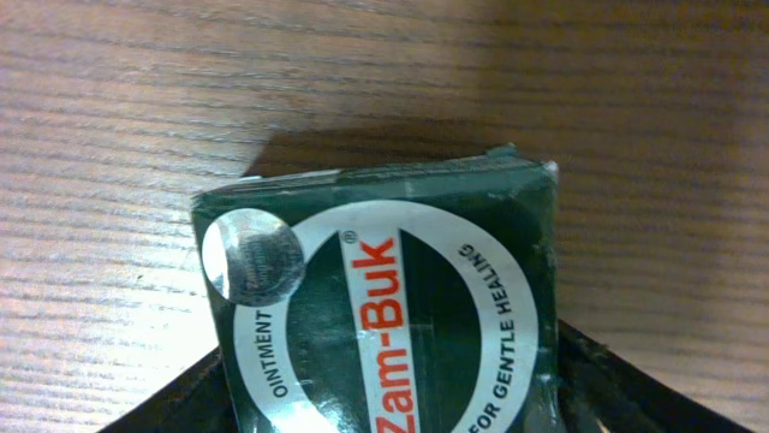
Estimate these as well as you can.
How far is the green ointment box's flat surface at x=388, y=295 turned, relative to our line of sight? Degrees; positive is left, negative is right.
-1
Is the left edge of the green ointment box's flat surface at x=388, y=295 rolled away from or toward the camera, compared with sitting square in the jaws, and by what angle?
0 deg
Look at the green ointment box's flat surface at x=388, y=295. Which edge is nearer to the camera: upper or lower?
upper
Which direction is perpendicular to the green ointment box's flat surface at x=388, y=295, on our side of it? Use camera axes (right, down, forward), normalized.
(0.00, 0.20, -0.98)
